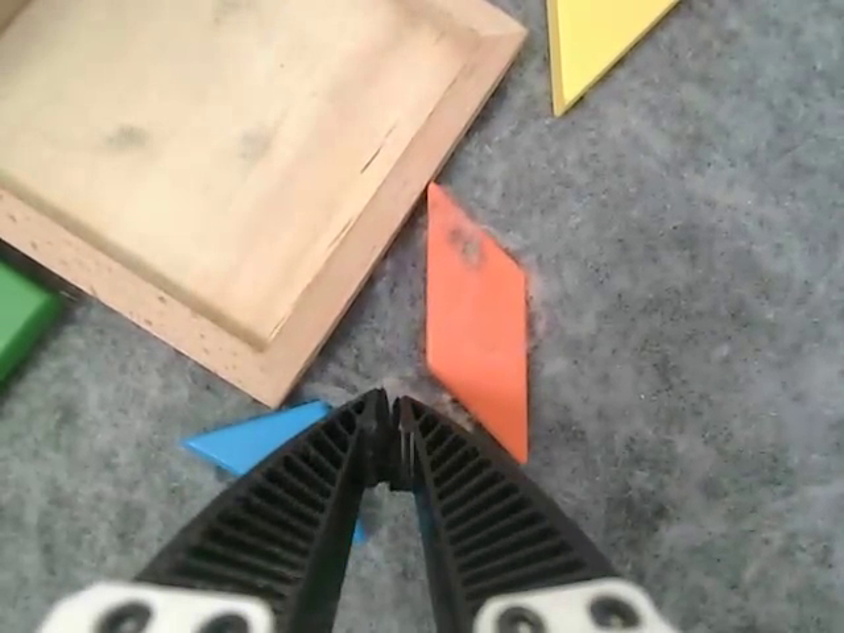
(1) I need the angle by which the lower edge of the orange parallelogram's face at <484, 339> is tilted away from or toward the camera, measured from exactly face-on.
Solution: 1 deg toward the camera
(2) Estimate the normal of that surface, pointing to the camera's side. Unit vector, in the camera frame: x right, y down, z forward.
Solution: x=-0.01, y=-0.06, z=-1.00
